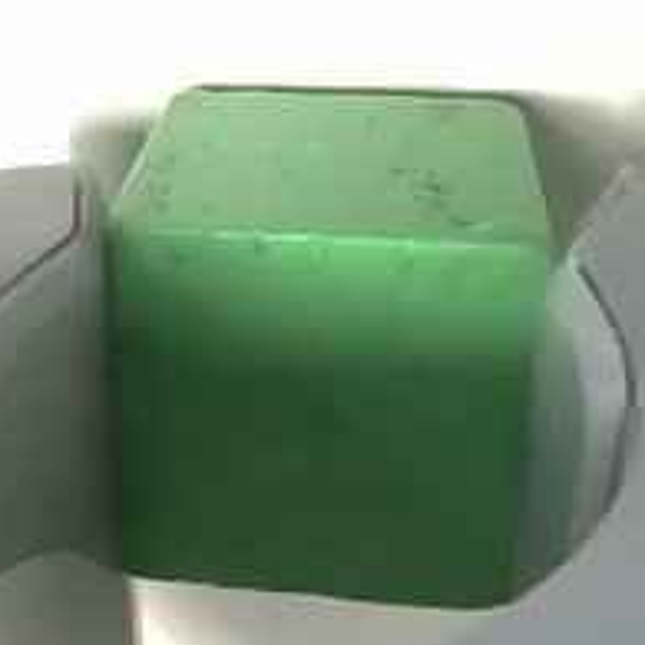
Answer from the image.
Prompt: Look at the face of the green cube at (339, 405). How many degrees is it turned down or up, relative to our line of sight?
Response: down by 24°

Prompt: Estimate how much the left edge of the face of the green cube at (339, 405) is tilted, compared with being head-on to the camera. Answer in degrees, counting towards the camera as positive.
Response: -3

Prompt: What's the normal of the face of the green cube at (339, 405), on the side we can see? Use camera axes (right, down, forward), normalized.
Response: [-0.06, 0.35, -0.93]

